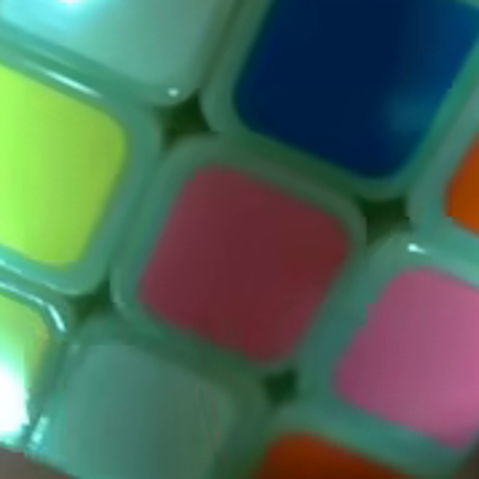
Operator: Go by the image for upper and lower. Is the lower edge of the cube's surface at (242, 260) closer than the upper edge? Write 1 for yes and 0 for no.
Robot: 0
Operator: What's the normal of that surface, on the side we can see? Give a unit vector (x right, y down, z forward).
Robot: x=-0.02, y=0.39, z=-0.92
